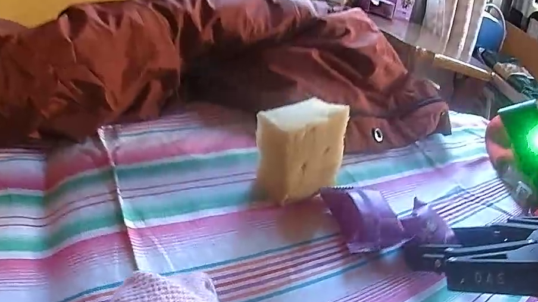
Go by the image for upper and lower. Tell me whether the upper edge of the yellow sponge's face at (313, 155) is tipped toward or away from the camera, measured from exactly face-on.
toward

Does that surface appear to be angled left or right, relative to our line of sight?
right

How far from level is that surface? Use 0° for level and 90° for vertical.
87°

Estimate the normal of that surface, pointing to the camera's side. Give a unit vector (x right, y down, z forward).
x=0.56, y=0.51, z=-0.65

